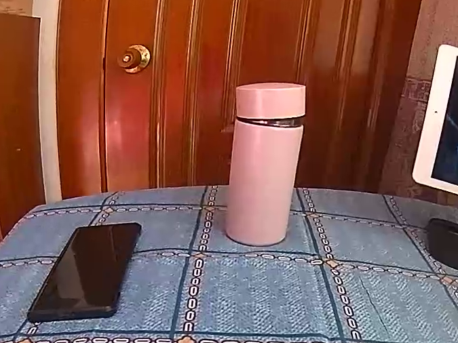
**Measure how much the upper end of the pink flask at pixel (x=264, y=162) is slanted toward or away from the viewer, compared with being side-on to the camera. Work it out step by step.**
Ends: upper (x=275, y=81); lower (x=254, y=245)
Axis, lower to upper (right, down, forward): (0.06, -0.95, -0.29)
Result: 16 degrees toward

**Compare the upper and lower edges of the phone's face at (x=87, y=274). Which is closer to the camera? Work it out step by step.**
Normal (right, down, forward): (0.05, -0.96, -0.28)
Result: lower

